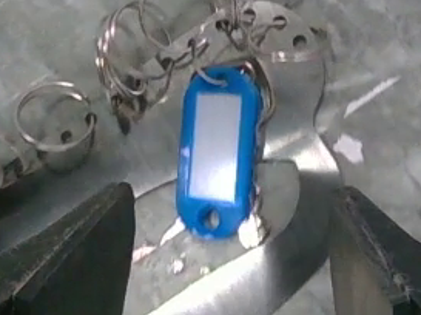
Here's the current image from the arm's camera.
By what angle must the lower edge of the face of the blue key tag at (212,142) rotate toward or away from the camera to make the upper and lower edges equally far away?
Turn it 6° away from the camera
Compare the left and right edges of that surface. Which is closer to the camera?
Right
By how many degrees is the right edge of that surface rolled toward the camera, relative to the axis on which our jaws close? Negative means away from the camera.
16
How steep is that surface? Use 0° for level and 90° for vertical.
1°
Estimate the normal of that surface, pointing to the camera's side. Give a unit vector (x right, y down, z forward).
[-0.35, -0.08, -0.93]
